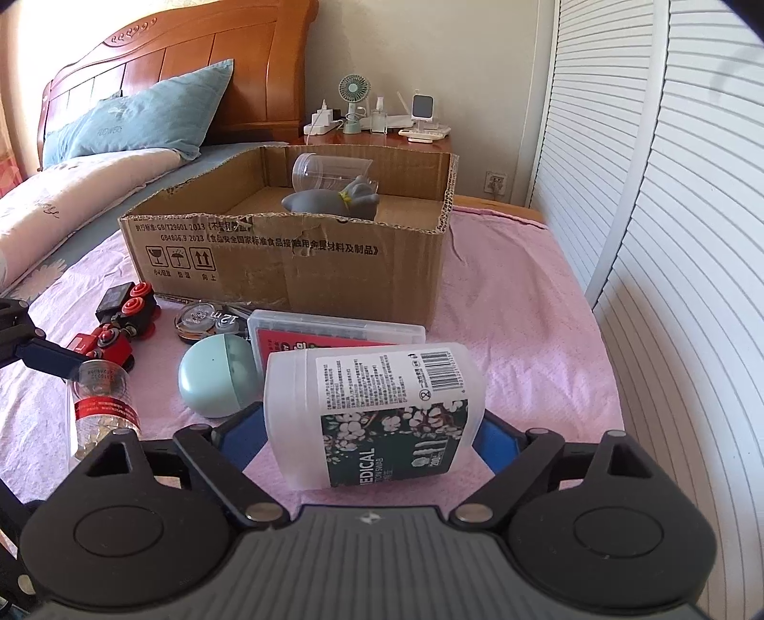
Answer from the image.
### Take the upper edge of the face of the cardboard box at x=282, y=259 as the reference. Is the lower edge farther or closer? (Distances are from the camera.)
farther

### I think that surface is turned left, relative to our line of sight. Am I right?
yes

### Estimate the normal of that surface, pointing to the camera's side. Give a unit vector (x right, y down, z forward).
(-0.19, 0.60, -0.78)

